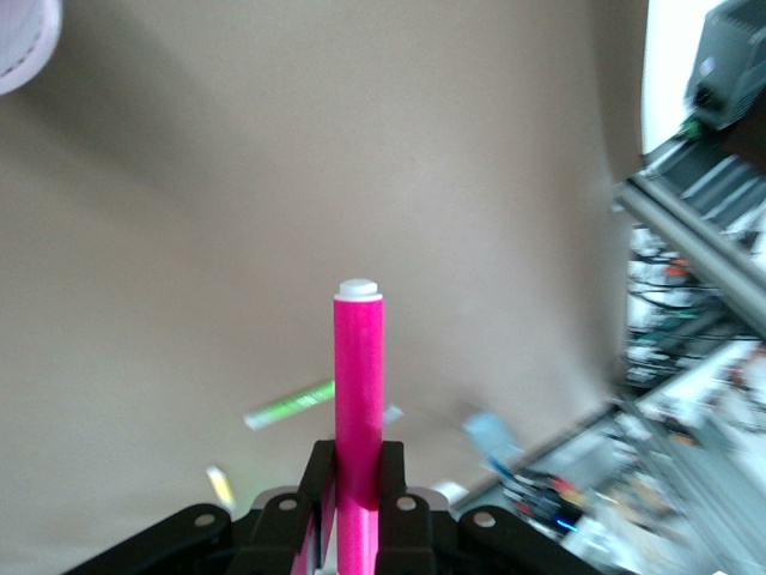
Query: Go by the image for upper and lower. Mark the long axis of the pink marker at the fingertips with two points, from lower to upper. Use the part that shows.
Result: (357, 574) and (357, 279)
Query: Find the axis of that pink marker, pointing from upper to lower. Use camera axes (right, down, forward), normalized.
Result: [-0.01, 0.97, 0.23]
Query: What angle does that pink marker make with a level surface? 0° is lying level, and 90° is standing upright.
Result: 33°.
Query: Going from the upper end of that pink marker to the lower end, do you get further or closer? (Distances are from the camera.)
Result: Further.
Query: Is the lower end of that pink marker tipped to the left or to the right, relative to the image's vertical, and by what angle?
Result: 0°.
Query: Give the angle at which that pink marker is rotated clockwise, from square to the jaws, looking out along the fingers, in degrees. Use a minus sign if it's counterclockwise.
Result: 2
